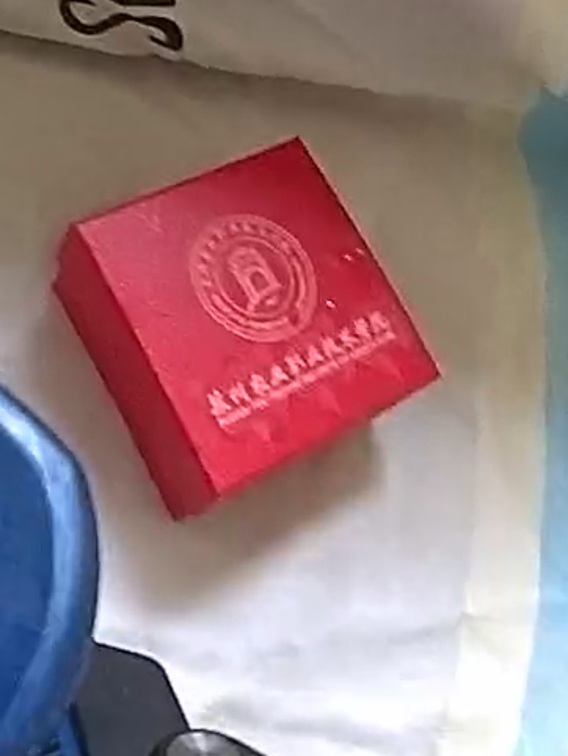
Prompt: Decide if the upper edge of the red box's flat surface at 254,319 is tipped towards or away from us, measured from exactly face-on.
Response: away

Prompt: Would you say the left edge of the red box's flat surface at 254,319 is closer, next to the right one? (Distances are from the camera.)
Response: yes

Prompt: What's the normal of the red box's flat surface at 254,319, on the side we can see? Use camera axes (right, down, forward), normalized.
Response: (0.39, -0.31, -0.87)

